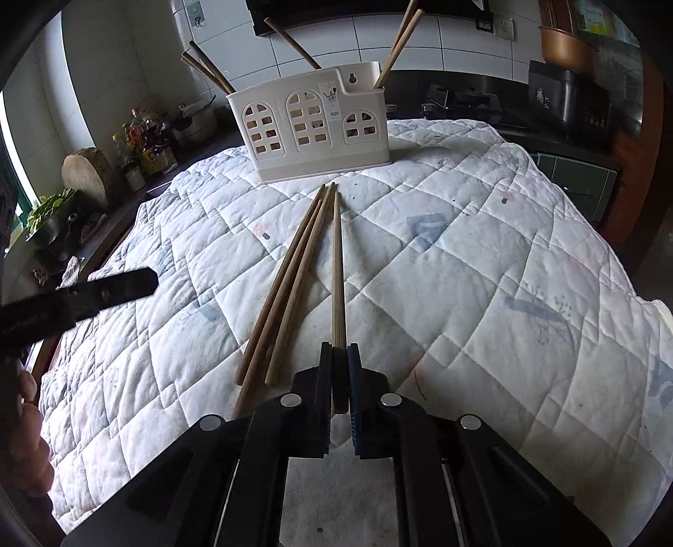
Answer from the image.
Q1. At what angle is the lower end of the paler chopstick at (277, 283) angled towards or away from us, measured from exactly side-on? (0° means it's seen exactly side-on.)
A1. towards by 43°

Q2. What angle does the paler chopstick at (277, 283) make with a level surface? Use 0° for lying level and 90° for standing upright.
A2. 1°

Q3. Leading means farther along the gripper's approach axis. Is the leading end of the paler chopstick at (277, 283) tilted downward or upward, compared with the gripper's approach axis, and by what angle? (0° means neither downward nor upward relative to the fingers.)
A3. up by 36°

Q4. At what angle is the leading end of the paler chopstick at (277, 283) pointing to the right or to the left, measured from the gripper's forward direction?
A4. right by 14°

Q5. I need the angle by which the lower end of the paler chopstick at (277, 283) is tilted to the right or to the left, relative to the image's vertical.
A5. left by 23°

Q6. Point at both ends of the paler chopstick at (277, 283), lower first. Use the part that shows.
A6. (237, 384) and (323, 184)

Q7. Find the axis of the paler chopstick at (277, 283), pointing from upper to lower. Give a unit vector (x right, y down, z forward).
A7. x=-0.19, y=0.73, z=-0.66

